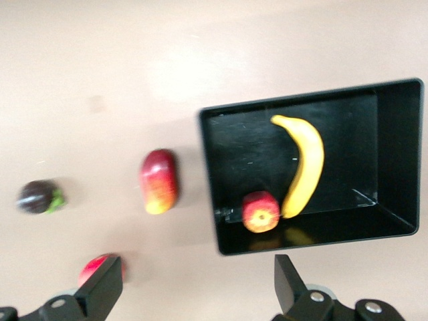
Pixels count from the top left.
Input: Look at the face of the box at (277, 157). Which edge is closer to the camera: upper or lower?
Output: the upper edge
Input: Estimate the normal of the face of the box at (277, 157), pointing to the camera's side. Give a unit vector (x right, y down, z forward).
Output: x=-0.04, y=0.21, z=-0.98
